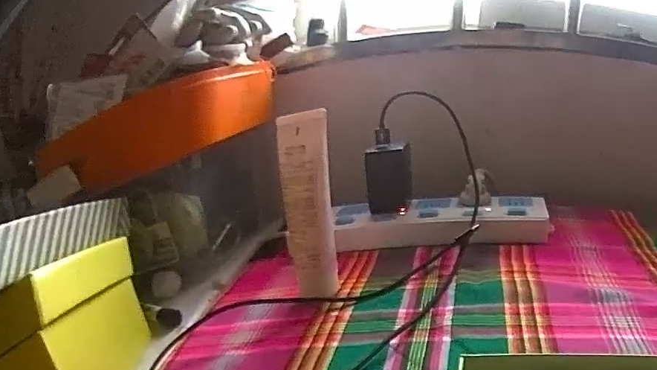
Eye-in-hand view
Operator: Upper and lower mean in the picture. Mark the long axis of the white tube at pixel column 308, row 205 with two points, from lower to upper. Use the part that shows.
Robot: column 320, row 300 and column 304, row 111
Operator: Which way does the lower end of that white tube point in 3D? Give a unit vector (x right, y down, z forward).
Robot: x=0.11, y=0.98, z=0.13
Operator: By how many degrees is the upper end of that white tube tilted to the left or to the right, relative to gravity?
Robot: 3 degrees to the right
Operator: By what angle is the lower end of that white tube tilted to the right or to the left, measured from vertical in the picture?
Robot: 5 degrees to the right
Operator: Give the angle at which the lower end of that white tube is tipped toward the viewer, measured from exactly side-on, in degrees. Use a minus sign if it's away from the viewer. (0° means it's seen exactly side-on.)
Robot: -10
